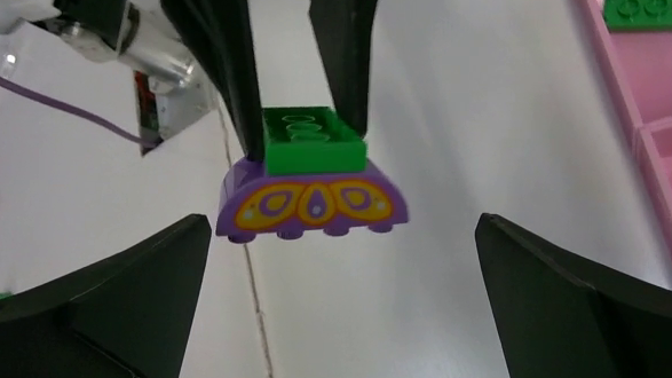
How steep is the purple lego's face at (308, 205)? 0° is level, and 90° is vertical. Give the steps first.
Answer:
Normal (right, down, forward): x=0.18, y=0.39, z=-0.90
Up: x=-0.51, y=-0.17, z=-0.84
Result: 53°.
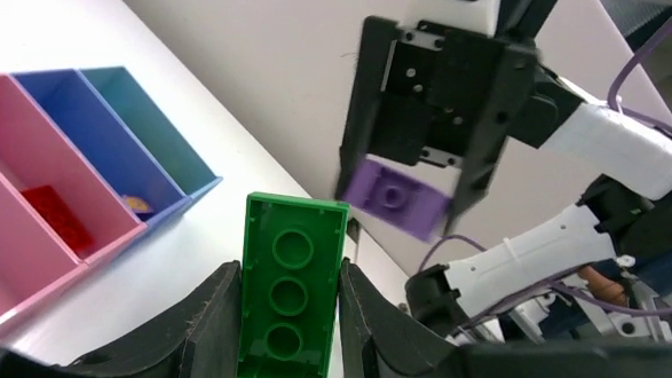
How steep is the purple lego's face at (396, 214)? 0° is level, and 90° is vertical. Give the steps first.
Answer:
Normal (right, down, forward): x=-0.27, y=0.03, z=-0.96
Up: x=0.74, y=-0.58, z=-0.34
Result: 84°.
